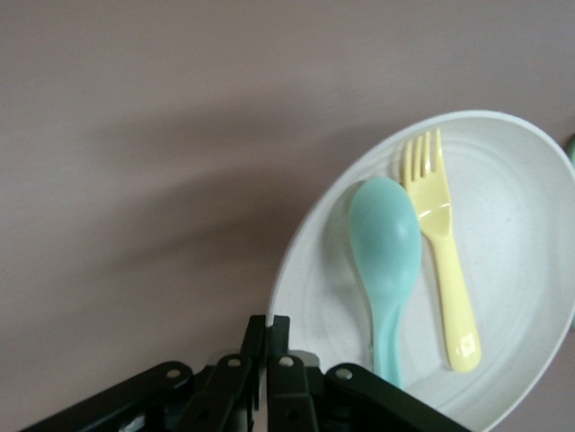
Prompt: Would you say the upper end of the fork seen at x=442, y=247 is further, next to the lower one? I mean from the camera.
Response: No

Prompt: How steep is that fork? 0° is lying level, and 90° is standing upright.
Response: 0 degrees

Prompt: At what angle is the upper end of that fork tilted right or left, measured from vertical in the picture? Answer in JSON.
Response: {"direction": "left", "degrees": 14}

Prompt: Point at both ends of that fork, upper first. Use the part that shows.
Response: x=413, y=135 and x=473, y=371

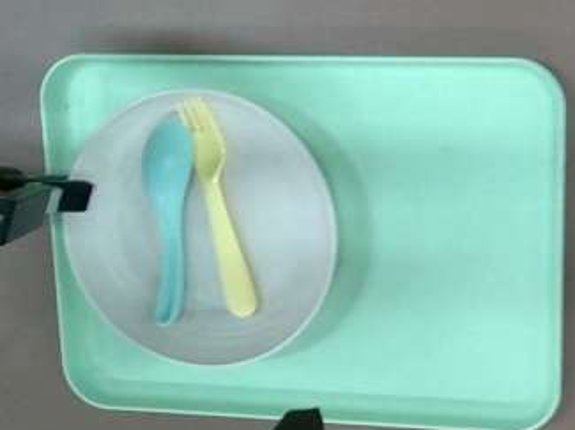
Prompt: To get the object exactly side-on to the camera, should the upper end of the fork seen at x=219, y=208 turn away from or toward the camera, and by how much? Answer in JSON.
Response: {"turn": "away", "degrees": 6}

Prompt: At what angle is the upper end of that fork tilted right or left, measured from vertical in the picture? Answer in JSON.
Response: {"direction": "left", "degrees": 12}

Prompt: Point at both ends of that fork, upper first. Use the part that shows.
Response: x=196, y=97 and x=243, y=317

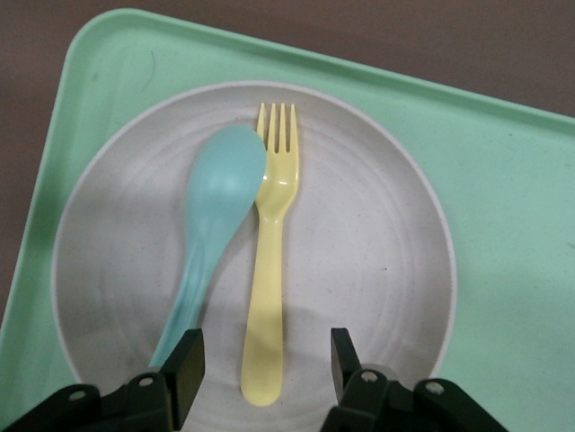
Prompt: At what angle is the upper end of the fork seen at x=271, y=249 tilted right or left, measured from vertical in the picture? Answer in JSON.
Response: {"direction": "right", "degrees": 6}

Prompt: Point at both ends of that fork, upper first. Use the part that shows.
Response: x=287, y=104 and x=254, y=405

